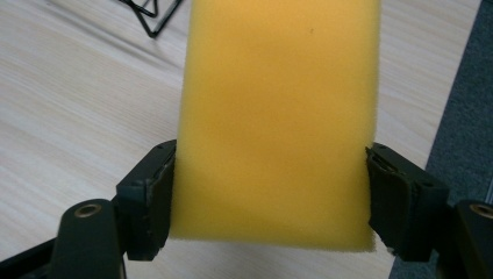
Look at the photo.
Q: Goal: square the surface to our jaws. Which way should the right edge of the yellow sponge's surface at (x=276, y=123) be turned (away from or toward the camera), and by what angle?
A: 0°
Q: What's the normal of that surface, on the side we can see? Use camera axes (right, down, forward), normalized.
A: x=0.01, y=-0.06, z=-1.00
